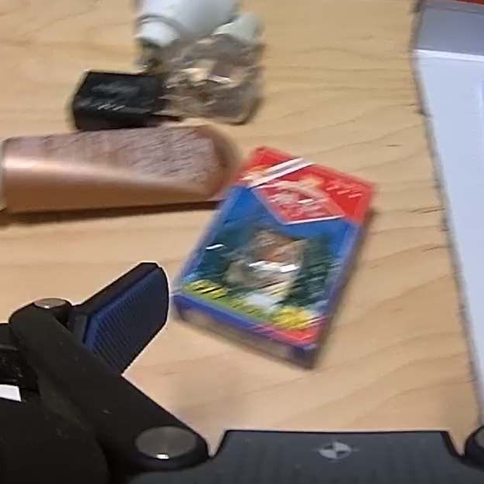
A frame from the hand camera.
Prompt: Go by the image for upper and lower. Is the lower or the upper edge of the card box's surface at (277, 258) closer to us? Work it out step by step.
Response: Normal (right, down, forward): [-0.02, -0.59, -0.81]
Result: the lower edge

